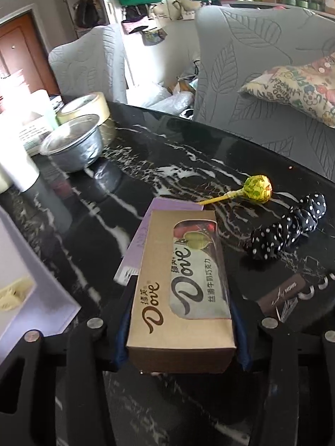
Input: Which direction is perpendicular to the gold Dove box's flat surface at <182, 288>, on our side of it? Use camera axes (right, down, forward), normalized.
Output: [-0.02, -0.77, -0.63]
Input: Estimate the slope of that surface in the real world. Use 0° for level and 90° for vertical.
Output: 18 degrees.
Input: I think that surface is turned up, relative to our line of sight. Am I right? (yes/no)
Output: Yes.
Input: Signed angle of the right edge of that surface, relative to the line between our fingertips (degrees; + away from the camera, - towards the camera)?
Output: 0
